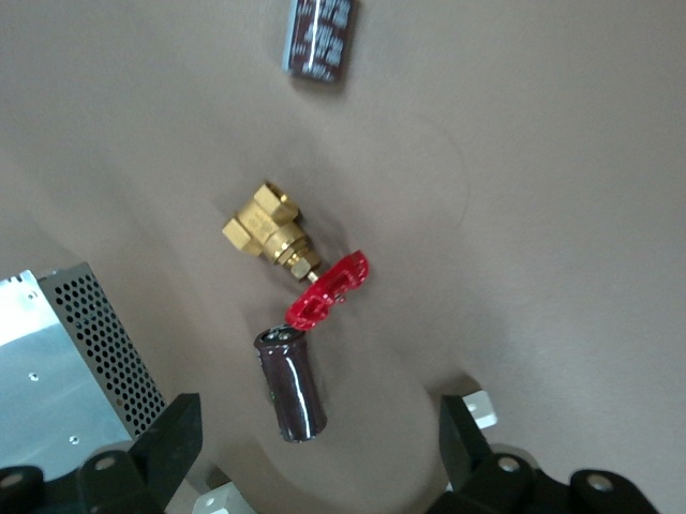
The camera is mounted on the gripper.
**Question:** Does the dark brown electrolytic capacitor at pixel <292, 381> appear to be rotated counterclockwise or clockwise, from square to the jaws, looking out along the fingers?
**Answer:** CCW

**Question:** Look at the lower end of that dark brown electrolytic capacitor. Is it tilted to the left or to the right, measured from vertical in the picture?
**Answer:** right

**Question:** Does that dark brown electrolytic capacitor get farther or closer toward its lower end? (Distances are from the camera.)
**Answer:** farther

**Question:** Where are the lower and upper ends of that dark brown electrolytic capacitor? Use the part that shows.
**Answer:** <305, 440> and <279, 326>

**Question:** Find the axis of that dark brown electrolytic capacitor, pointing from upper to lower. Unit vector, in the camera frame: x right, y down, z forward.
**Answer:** [0.18, 0.97, 0.16]

